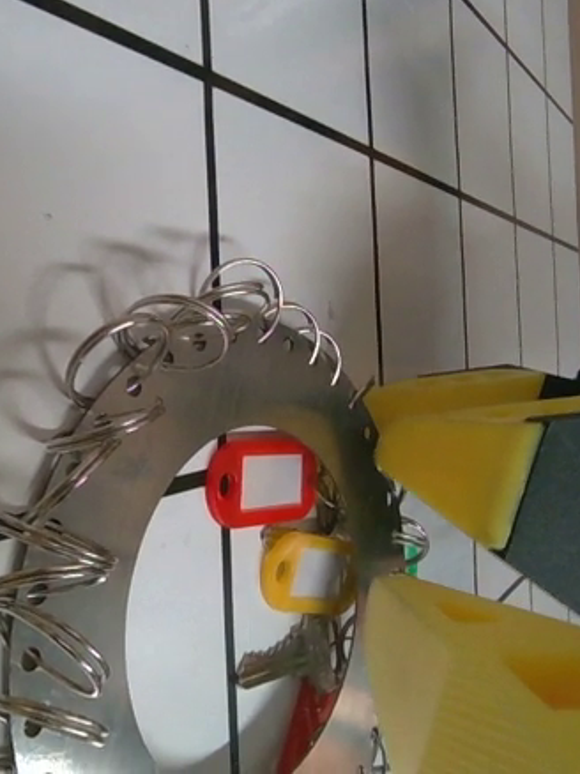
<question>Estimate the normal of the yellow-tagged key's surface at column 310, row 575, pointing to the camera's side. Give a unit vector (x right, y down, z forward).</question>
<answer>[0.72, 0.13, -0.68]</answer>
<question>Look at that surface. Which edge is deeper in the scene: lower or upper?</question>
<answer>Lower</answer>
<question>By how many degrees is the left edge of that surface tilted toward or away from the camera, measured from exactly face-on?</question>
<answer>50 deg toward</answer>
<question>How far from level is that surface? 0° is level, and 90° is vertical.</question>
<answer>16 deg</answer>
